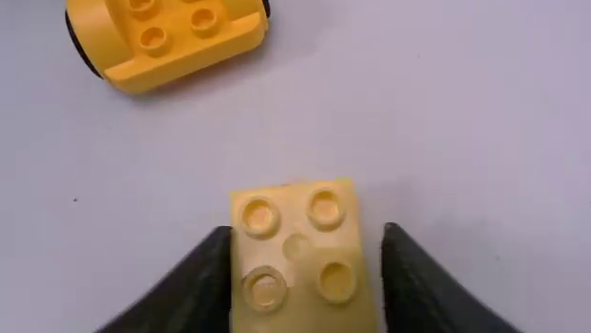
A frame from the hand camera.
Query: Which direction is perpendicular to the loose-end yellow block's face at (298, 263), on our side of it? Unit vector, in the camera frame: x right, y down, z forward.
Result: x=0.00, y=-0.26, z=-0.97
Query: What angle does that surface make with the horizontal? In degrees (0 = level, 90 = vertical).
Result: 5°
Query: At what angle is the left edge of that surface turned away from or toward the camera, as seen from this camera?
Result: 0°
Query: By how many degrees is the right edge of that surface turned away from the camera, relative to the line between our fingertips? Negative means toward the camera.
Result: 2
